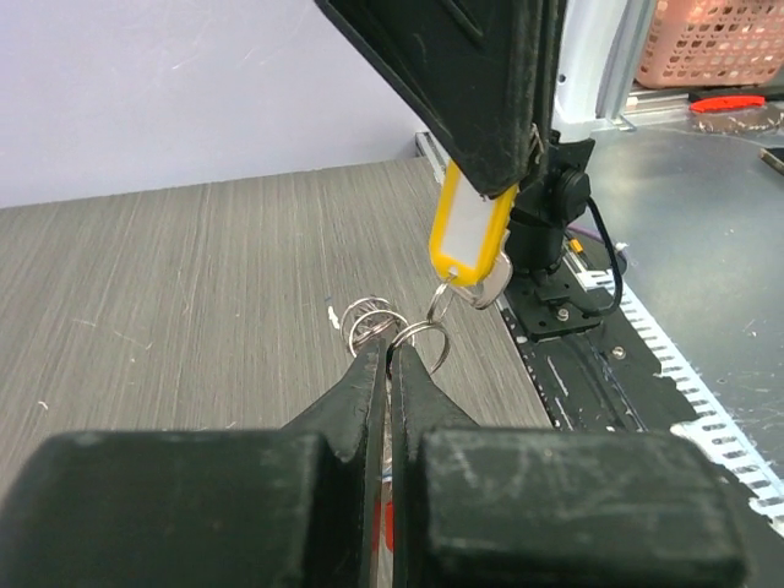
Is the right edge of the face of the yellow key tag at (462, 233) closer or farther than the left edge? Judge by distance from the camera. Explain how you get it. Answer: Normal (right, down, forward): x=-0.67, y=0.27, z=-0.69
Result: closer
